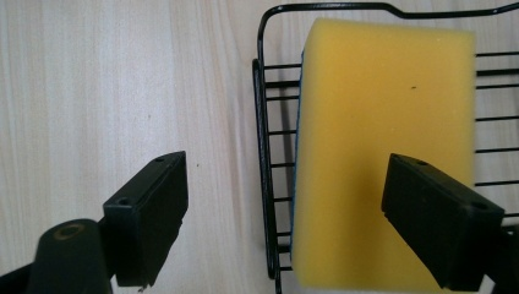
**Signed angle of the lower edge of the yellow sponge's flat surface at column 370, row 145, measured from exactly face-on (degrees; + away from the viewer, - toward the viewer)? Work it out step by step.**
Normal (right, down, forward): (0.02, -0.01, -1.00)
Result: -1

